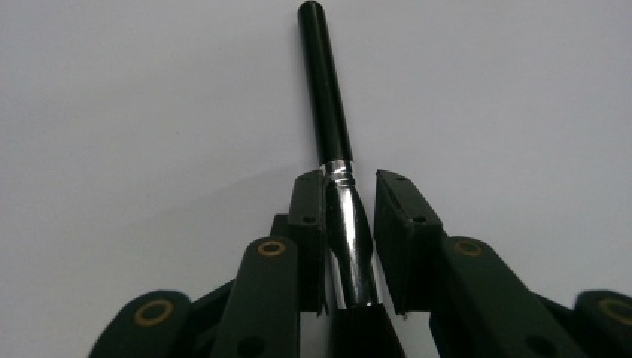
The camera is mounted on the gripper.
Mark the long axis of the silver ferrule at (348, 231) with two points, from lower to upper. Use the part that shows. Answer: (362, 306) and (335, 160)
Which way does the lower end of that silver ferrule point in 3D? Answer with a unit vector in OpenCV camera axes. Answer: x=0.16, y=0.95, z=-0.28
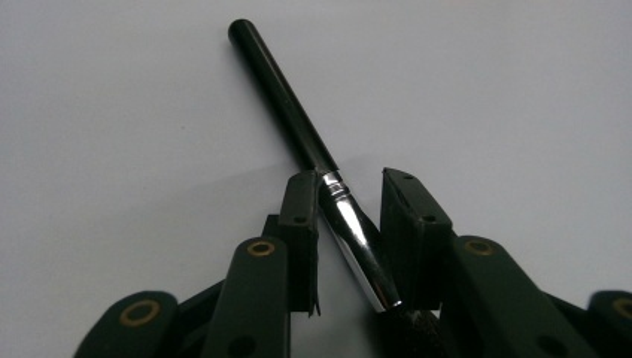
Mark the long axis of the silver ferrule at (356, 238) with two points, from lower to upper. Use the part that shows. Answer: (390, 308) and (325, 174)
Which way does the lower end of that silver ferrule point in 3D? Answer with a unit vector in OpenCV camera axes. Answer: x=0.41, y=0.88, z=-0.25
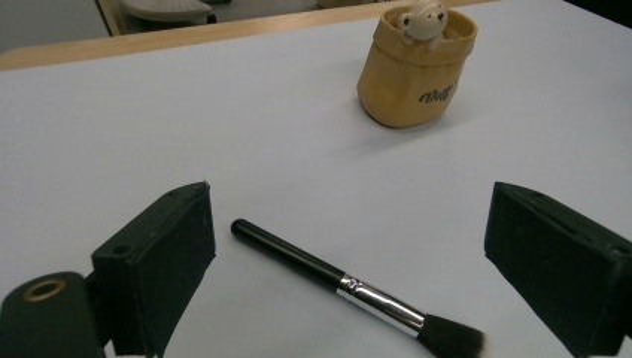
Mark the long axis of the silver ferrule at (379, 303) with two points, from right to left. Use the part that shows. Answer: (421, 325) and (339, 282)
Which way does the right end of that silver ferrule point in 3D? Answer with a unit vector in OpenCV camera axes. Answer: x=0.87, y=0.39, z=-0.29
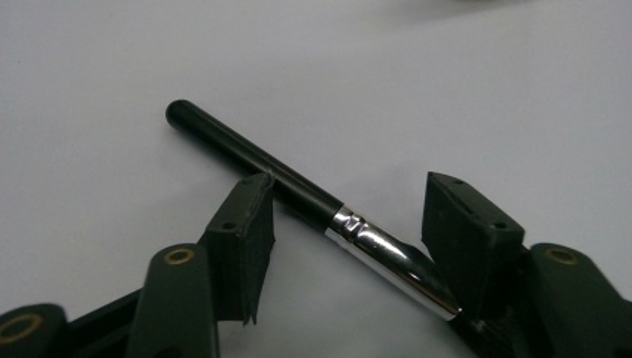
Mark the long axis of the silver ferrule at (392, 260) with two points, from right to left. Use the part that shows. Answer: (460, 310) and (334, 216)
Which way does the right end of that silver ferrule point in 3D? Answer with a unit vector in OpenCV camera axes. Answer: x=0.79, y=0.57, z=-0.24
